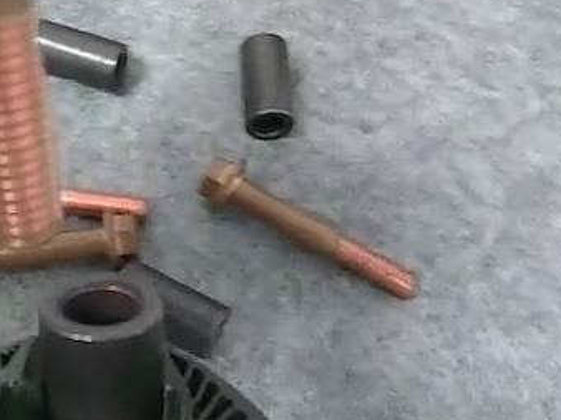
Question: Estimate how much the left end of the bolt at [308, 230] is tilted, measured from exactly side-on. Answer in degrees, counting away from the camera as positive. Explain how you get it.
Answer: Ends: left [206, 173]; right [417, 290]
Axis, right to left (right, down, forward): (-0.87, -0.49, 0.00)
Result: -3

